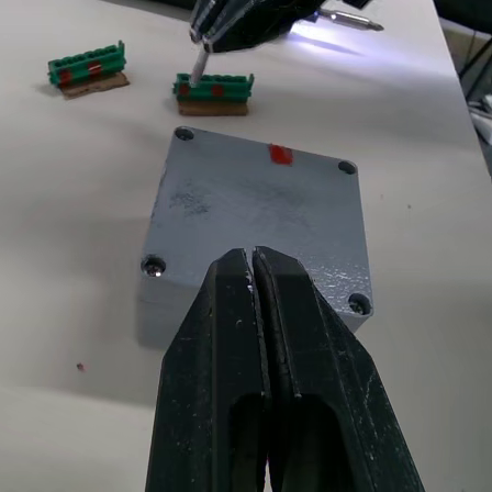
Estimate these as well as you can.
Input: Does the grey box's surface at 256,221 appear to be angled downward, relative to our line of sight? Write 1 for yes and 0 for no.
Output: 0
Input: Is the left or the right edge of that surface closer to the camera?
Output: left
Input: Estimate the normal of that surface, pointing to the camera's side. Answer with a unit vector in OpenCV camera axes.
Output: x=0.24, y=-0.53, z=-0.82
